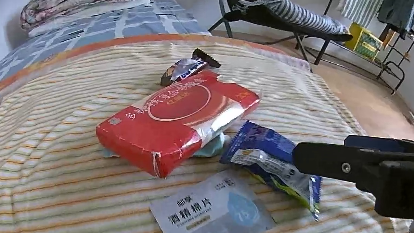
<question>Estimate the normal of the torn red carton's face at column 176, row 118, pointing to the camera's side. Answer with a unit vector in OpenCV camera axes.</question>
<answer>(0.04, -0.85, -0.53)</answer>
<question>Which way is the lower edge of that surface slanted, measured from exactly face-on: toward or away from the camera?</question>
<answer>Toward the camera.</answer>
